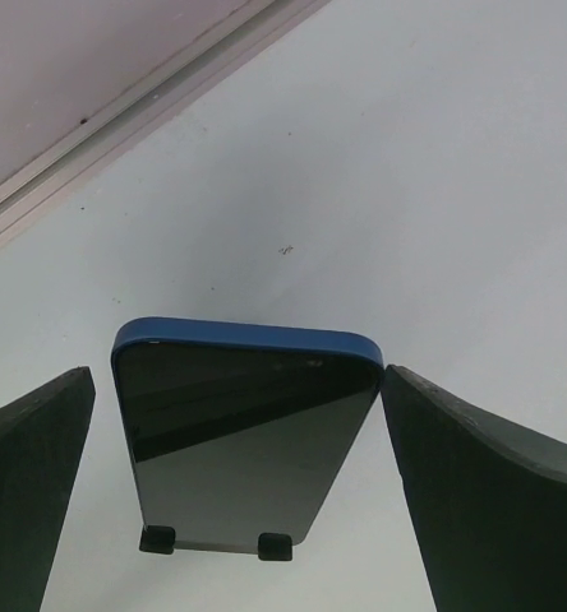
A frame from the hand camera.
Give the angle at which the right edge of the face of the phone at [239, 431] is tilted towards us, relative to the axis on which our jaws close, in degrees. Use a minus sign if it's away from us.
2

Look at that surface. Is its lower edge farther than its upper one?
yep

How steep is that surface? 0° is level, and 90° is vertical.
49°

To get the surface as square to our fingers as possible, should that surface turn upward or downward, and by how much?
turn it 3° downward

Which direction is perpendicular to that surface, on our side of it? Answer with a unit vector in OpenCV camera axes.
x=0.02, y=0.73, z=-0.69

